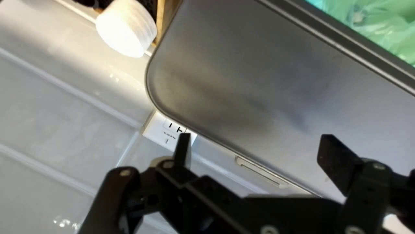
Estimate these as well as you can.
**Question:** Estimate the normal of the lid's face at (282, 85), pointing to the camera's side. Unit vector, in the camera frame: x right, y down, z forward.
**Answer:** (0.01, 0.10, -0.99)

